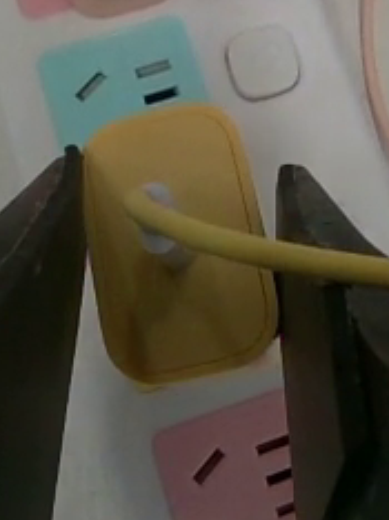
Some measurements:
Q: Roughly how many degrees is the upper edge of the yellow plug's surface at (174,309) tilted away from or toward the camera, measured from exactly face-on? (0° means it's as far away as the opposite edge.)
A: 0 degrees
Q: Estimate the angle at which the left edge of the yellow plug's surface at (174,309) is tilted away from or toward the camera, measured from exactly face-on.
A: Away from the camera by 11 degrees
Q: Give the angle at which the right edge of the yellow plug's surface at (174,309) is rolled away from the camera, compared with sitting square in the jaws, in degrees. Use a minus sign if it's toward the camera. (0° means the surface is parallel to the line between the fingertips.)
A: -8
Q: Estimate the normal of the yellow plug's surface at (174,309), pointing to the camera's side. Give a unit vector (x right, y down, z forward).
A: [-0.16, -0.05, -0.99]
